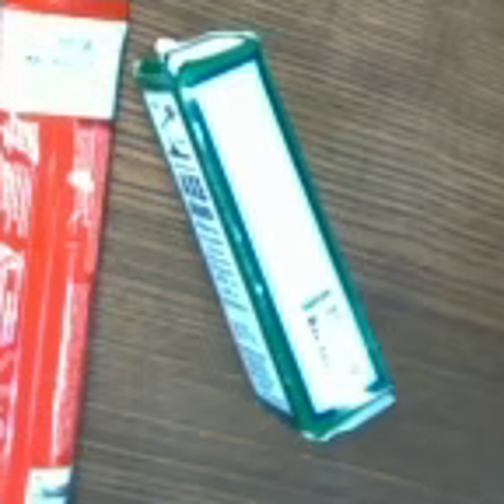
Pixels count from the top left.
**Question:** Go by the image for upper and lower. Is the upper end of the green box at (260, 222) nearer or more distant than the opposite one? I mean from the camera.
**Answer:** nearer

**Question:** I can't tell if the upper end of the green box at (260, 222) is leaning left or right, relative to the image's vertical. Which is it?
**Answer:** left

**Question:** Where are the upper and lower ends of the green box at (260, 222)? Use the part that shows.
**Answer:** (187, 29) and (340, 434)

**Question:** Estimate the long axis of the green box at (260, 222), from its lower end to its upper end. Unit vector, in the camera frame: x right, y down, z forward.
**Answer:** (-0.35, -0.90, -0.27)

